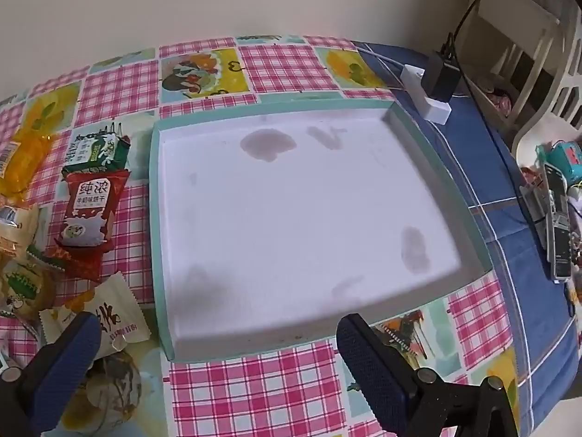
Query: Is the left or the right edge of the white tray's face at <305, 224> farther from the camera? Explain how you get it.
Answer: Normal (right, down, forward): (0.14, -0.51, -0.85)
Result: the right edge
